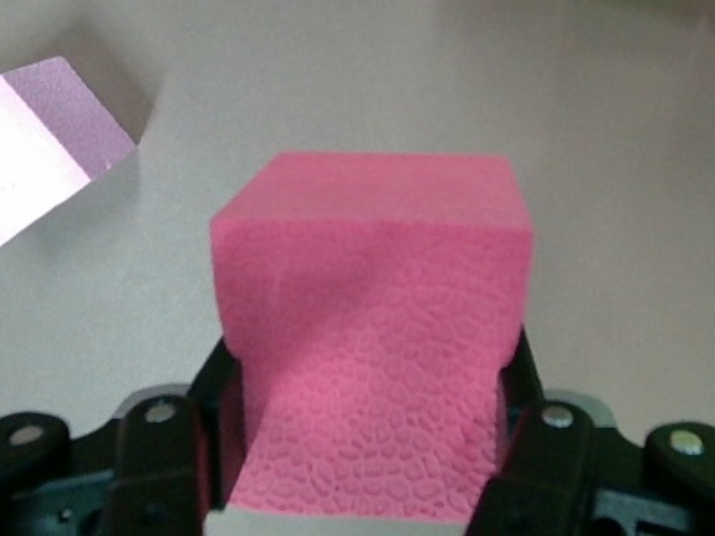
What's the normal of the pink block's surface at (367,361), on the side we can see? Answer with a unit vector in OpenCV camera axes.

[-0.12, 0.39, -0.91]

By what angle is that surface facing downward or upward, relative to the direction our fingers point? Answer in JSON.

{"direction": "down", "degrees": 6}

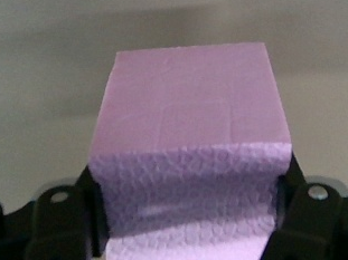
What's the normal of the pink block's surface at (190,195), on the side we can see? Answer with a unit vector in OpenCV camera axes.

[-0.02, 0.59, -0.81]

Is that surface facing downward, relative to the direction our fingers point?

yes

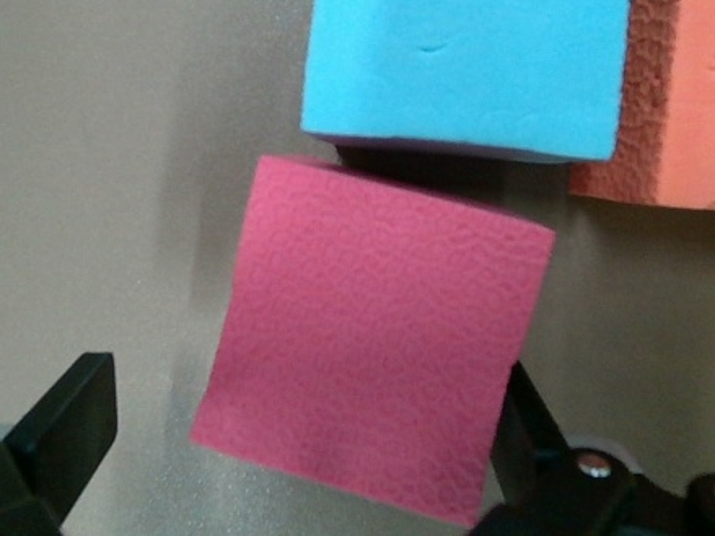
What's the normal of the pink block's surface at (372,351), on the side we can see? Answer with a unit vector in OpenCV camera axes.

[-0.09, 0.15, -0.98]

